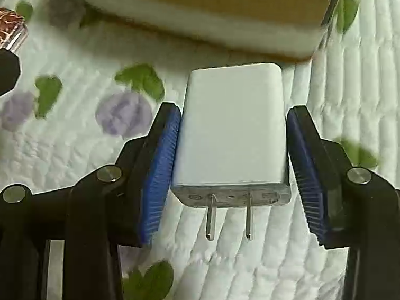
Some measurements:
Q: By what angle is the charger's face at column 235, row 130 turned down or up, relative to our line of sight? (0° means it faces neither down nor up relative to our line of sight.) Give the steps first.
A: Normal (right, down, forward): x=-0.18, y=-0.49, z=-0.85
Result: Up by 33 degrees.
